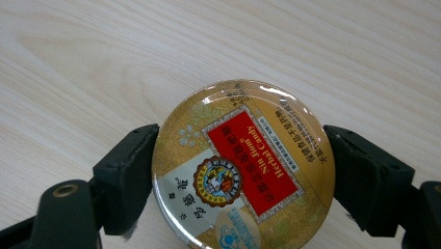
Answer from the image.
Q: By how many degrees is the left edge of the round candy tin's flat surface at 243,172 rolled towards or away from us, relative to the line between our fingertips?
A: 2° towards us
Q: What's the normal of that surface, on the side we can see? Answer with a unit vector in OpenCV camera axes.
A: [0.04, -0.19, -0.98]
